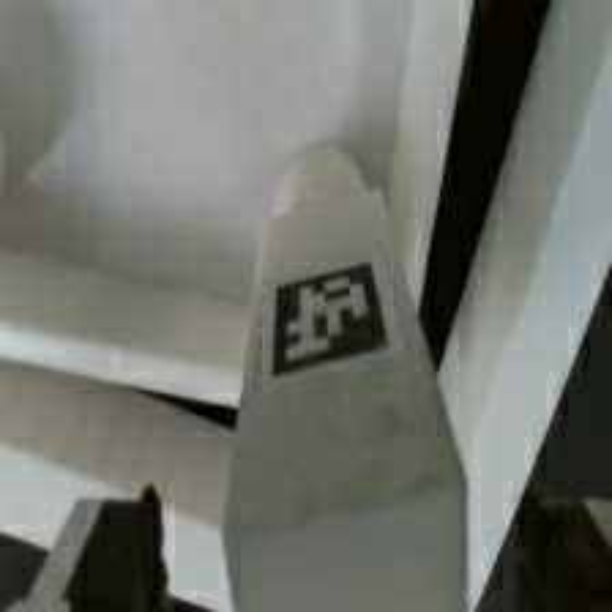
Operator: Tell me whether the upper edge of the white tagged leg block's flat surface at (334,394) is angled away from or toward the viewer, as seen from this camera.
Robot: Away.
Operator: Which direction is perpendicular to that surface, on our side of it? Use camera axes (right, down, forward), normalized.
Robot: x=-0.15, y=-0.88, z=-0.44
